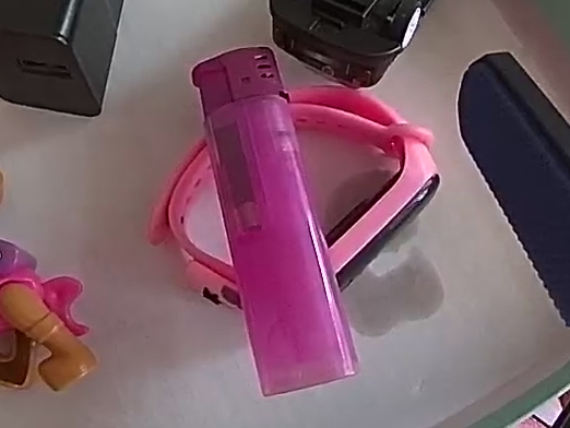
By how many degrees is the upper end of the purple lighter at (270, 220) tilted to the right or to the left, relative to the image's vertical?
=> 12° left
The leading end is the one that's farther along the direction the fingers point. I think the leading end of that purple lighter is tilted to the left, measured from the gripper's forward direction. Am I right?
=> yes
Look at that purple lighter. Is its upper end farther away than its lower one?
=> yes
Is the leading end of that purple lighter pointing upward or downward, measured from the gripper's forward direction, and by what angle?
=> 28° up
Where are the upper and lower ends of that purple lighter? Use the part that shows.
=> (234, 50) and (305, 388)
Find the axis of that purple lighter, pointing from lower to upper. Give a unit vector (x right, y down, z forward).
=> [-0.21, -0.94, 0.26]
